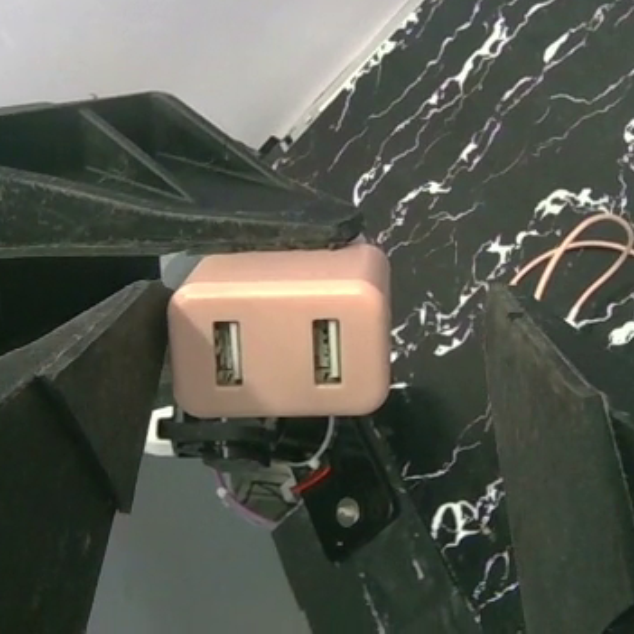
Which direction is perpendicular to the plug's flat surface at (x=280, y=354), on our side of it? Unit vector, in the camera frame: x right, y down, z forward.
x=-0.11, y=0.26, z=-0.96
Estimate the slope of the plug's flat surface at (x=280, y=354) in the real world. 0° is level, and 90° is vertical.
46°
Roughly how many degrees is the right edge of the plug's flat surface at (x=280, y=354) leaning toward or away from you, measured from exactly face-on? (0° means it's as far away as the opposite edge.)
9° toward
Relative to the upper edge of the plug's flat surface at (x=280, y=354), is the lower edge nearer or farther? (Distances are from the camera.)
farther
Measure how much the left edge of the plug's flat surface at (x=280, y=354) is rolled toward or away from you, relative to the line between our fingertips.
4° away
